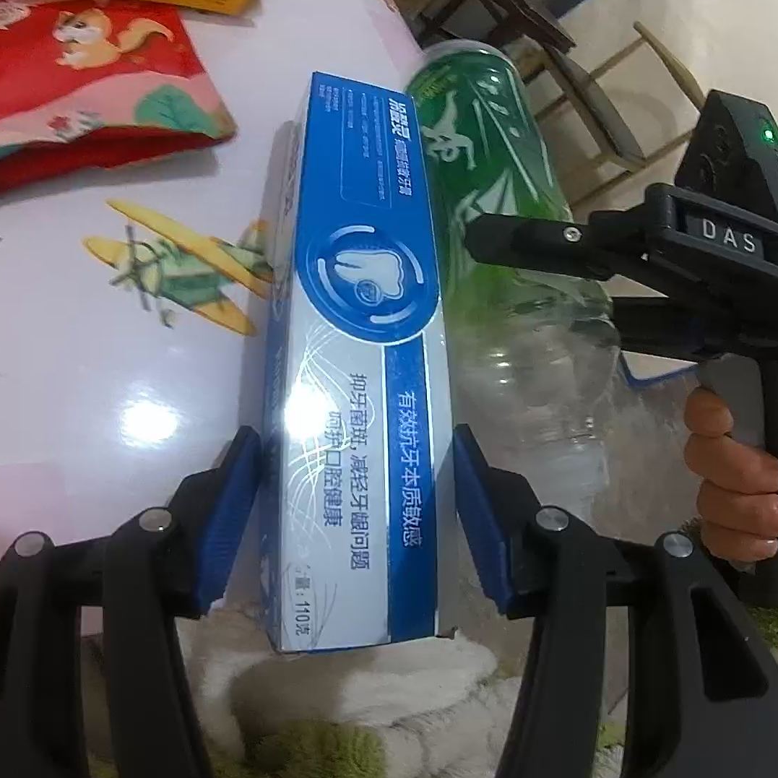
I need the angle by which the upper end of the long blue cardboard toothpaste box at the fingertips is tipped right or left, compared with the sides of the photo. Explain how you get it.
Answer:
Ends: upper [356, 72]; lower [359, 654]
Result: 0°
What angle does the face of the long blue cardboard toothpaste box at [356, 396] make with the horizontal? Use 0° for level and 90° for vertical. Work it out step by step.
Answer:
Normal (right, down, forward): [0.37, -0.27, -0.89]
Up: [0.61, -0.24, -0.76]
Result: 16°
